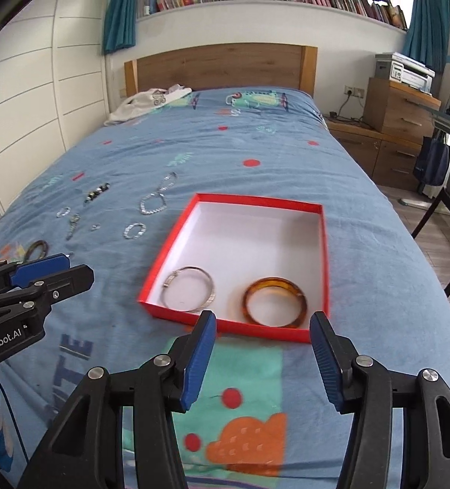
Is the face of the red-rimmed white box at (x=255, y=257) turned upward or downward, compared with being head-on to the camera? upward
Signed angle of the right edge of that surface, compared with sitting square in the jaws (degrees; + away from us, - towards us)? 0
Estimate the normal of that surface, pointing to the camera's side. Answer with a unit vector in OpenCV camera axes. (-0.11, -0.70, -0.70)
